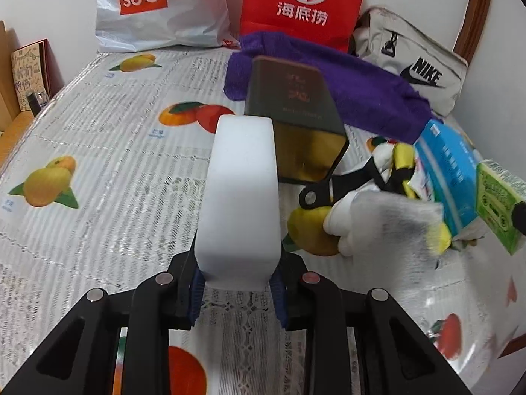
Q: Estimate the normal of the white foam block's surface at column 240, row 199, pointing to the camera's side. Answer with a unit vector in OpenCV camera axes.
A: x=0.18, y=-0.55, z=-0.81
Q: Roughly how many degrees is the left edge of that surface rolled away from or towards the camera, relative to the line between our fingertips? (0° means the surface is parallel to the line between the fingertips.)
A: 4 degrees towards.
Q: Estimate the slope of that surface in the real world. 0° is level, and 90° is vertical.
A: 2 degrees.
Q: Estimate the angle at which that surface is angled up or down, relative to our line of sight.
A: 33 degrees up.
